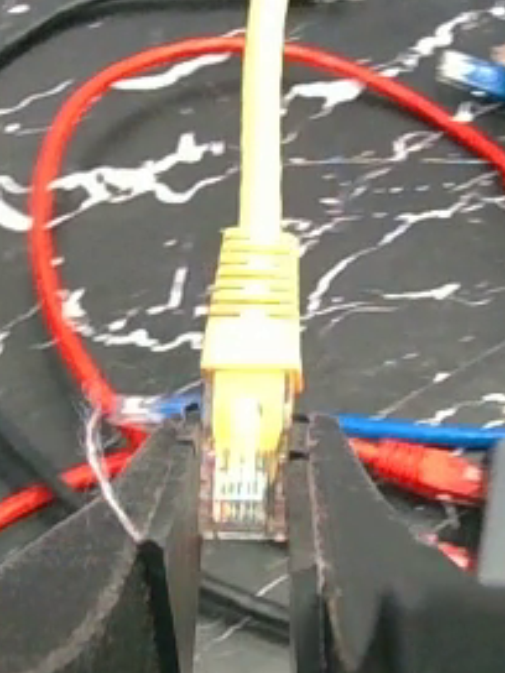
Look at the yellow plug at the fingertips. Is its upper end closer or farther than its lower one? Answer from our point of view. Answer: Farther
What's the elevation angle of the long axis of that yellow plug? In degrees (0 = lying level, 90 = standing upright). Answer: 6°
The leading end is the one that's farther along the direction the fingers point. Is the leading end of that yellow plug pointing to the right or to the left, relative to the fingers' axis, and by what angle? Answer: 3° right
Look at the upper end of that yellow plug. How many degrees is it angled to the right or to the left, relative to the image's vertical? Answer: 4° right
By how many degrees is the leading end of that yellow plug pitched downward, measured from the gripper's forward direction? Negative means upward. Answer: -13
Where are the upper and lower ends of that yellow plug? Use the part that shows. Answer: <259, 230> and <240, 539>
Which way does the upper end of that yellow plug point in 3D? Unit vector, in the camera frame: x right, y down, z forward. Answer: (0.06, -0.90, 0.43)
